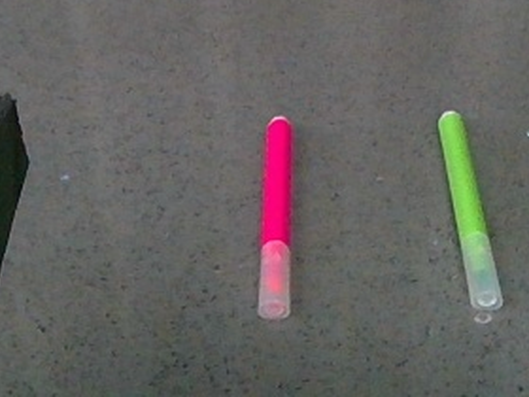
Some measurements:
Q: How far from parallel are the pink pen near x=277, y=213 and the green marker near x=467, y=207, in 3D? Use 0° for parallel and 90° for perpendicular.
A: 1 degree
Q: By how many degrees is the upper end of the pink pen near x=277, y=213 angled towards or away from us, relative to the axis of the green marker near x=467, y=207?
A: 0 degrees
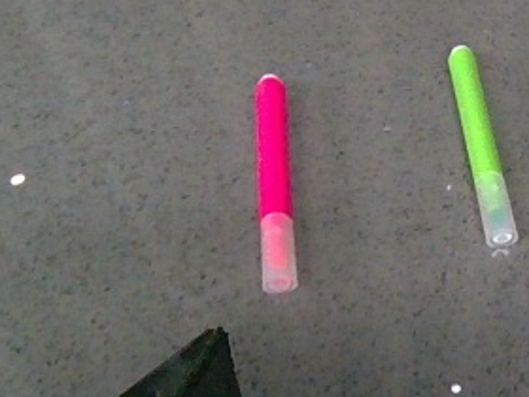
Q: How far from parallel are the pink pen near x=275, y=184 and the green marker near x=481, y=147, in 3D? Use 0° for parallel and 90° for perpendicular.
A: 2 degrees
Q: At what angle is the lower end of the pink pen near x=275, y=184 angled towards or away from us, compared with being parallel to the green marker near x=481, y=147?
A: 0 degrees
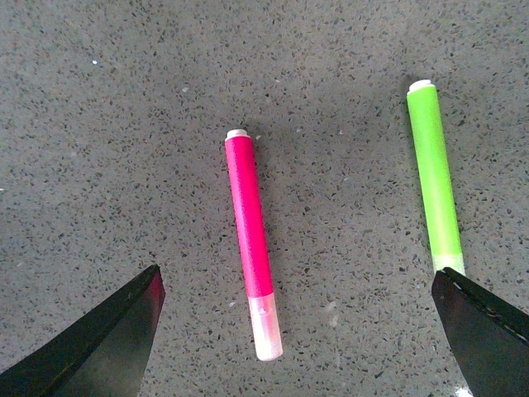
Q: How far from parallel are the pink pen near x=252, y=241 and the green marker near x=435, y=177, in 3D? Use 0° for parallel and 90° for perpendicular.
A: 2 degrees
